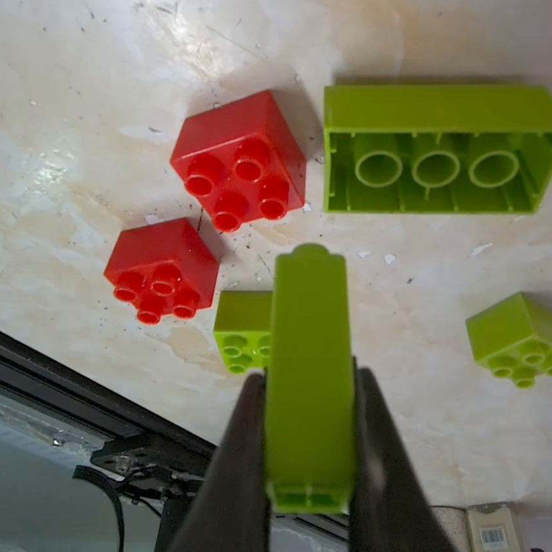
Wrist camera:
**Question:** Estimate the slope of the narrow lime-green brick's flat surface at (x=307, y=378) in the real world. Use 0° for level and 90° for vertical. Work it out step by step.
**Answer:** Normal (right, down, forward): x=0.00, y=-0.51, z=-0.86
Up: x=-0.07, y=0.82, z=-0.56
Result: 86°

